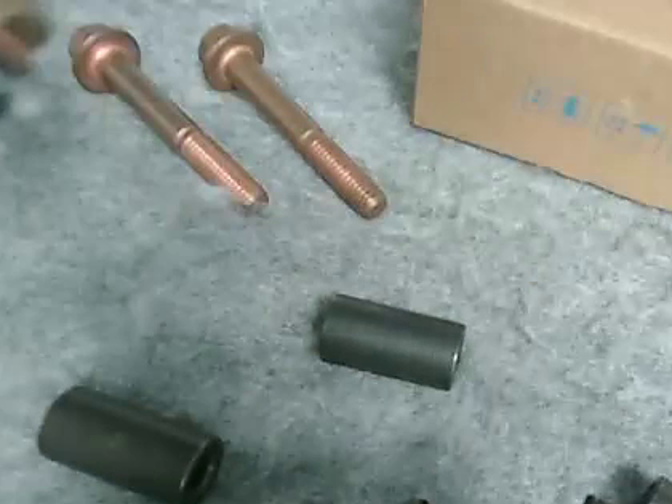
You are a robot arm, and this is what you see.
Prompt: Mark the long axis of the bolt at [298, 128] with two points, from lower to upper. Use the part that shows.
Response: [380, 212] and [206, 33]

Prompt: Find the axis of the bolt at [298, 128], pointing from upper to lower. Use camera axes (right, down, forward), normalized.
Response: [0.62, 0.66, -0.42]

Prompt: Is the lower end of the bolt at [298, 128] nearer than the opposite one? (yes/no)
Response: yes

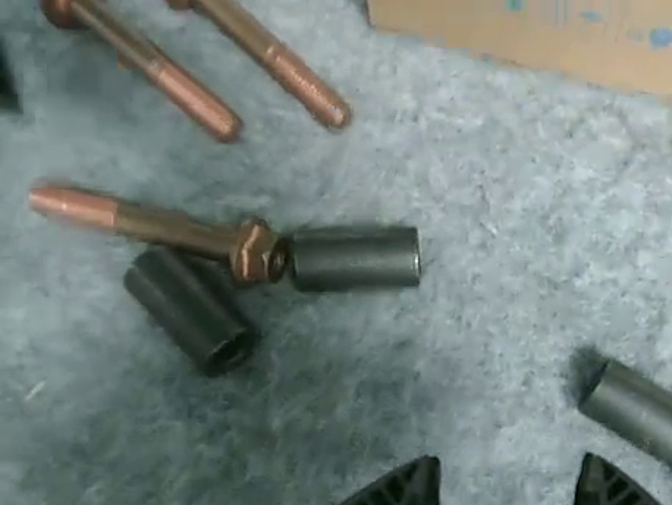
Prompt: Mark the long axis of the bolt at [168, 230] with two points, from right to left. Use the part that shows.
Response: [288, 261] and [30, 194]

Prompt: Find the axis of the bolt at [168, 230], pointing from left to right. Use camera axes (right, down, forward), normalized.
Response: [0.91, 0.22, -0.35]

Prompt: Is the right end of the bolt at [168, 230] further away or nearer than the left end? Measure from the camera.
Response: nearer

